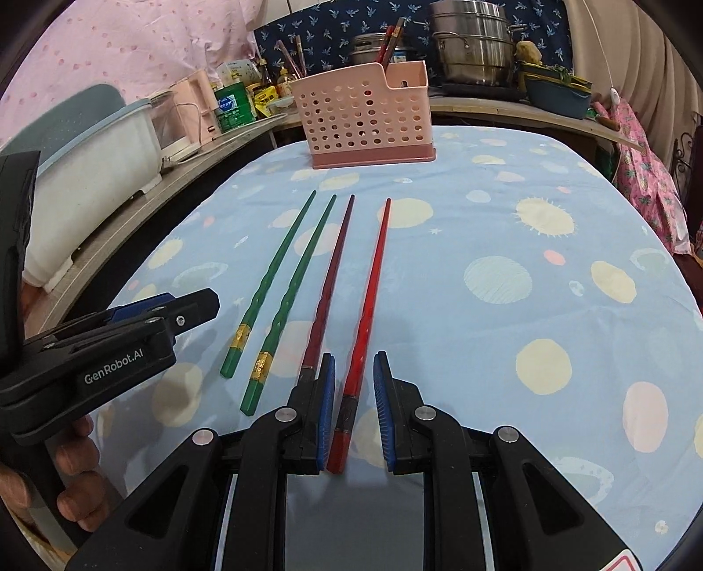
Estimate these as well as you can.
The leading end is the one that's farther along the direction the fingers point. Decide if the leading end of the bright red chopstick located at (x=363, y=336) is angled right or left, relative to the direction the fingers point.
Right
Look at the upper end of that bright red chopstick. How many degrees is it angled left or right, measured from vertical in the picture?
11 degrees right
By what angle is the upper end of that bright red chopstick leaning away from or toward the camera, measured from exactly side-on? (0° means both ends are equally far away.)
45 degrees away
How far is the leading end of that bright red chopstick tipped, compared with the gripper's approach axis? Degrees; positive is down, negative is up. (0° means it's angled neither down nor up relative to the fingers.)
-33
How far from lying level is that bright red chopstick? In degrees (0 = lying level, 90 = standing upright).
1 degree
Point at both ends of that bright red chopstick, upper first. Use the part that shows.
(x=388, y=198) and (x=334, y=473)
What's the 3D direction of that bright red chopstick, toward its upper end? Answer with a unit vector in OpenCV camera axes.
[0.19, -0.71, 0.68]
